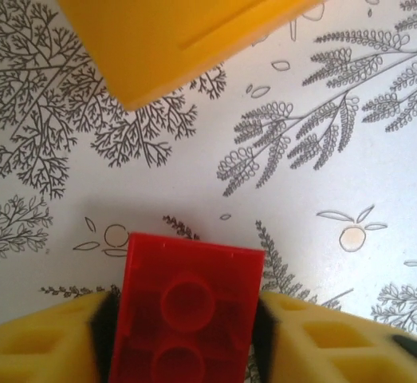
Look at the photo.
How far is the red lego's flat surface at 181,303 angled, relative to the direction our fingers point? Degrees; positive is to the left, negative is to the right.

-5

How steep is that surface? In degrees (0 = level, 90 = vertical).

2 deg.

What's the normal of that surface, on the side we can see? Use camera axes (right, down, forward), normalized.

x=0.16, y=0.06, z=-0.98

